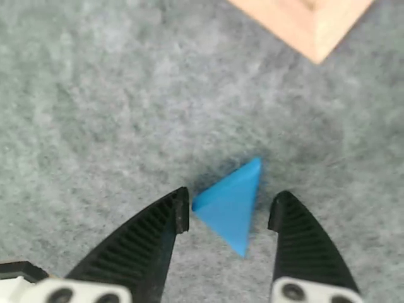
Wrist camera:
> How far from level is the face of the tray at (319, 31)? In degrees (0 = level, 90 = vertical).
7°
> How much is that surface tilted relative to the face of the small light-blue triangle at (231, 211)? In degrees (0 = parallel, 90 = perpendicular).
10°
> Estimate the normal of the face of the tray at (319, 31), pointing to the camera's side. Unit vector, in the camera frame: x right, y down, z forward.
x=-0.17, y=0.44, z=-0.88
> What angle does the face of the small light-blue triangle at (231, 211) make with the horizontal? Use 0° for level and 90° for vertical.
4°
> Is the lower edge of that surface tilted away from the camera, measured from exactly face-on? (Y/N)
Y
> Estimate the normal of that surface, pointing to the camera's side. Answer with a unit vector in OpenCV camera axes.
x=-0.08, y=0.57, z=-0.82
